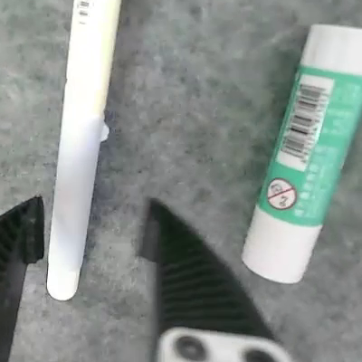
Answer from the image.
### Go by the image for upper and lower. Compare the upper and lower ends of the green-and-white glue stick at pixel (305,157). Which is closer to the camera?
The upper end

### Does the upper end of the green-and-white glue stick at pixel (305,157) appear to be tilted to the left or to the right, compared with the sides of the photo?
To the right

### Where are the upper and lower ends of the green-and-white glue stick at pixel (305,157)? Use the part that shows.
(341,25) and (270,280)

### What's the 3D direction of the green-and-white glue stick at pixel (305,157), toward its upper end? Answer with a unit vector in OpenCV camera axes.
(0.18, -0.93, -0.33)

